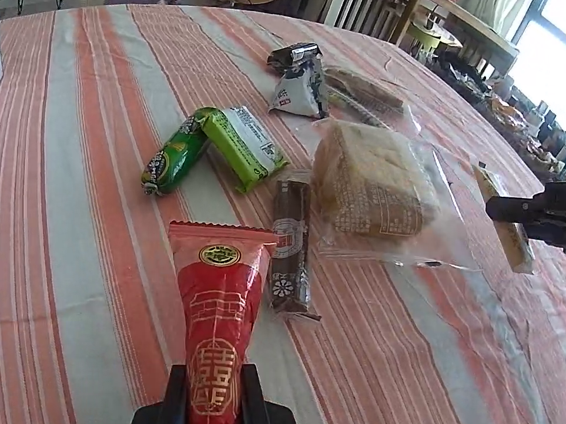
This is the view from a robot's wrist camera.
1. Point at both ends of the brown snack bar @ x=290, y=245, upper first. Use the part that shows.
x=290, y=172 and x=288, y=318
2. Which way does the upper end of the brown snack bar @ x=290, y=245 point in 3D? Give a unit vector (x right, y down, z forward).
x=0.02, y=-0.66, z=0.75
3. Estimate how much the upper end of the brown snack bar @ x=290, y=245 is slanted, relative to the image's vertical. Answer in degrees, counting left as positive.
-1
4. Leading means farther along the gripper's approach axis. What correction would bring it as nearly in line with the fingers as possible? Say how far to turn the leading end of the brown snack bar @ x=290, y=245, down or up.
Turn it down by 38°
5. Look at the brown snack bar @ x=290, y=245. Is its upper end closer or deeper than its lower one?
Deeper
